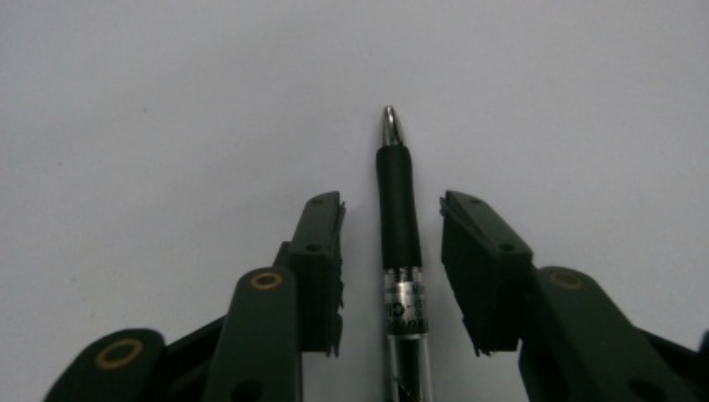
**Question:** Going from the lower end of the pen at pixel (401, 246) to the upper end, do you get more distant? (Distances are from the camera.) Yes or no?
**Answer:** yes

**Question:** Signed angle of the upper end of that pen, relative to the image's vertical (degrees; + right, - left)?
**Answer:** -4

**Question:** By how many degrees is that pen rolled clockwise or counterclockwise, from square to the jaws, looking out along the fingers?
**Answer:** counterclockwise by 3 degrees

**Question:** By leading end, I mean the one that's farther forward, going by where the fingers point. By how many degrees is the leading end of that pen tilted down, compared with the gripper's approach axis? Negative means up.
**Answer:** -56

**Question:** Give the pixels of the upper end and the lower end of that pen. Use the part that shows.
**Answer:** (390, 106) and (412, 401)

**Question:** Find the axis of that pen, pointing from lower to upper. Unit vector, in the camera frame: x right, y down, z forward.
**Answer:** [-0.04, -0.96, 0.28]

